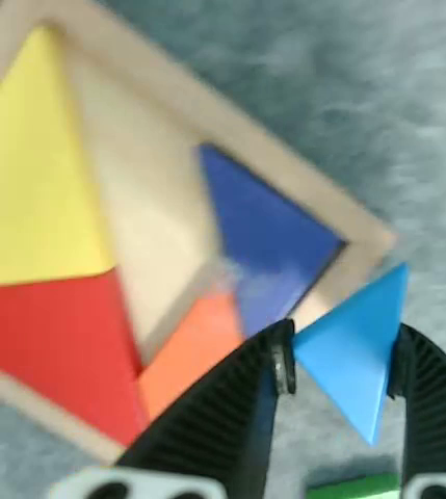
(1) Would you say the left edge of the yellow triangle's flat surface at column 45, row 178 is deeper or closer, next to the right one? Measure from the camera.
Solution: deeper
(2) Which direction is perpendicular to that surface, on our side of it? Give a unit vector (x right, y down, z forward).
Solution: x=-0.23, y=0.21, z=-0.95
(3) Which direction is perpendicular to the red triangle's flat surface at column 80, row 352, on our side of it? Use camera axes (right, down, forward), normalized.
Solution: x=-0.22, y=0.24, z=-0.95
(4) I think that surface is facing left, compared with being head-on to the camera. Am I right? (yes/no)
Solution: yes
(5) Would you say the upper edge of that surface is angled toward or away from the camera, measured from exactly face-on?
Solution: toward the camera
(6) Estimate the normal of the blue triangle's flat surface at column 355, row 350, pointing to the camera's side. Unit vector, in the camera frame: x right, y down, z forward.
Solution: x=-0.22, y=0.01, z=-0.97
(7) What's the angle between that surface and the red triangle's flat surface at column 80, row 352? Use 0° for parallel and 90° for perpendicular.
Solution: 14 deg
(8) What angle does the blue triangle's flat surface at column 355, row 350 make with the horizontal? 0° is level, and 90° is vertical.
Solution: 13 deg
